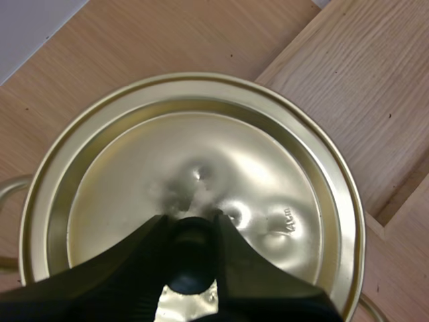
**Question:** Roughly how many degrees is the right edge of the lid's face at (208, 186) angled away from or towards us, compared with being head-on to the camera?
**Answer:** 0 deg

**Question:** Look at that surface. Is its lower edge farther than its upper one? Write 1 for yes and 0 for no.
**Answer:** 1

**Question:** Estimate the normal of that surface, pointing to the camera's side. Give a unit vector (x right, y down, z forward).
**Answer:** [0.02, 0.08, -1.00]

